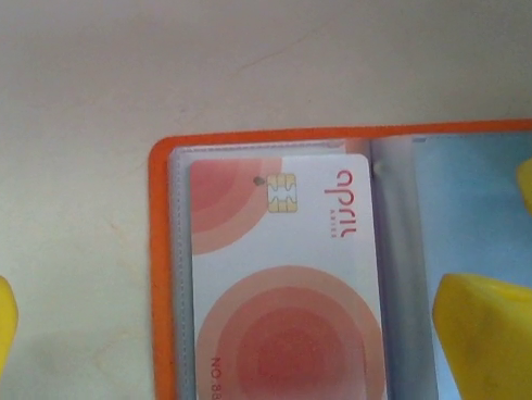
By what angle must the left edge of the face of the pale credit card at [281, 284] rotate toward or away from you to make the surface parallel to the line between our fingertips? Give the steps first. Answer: Normal (right, down, forward): x=0.12, y=-0.02, z=-0.99
Line between the fingertips: x=1.00, y=-0.02, z=0.10
Result: turn it 2 degrees away from me
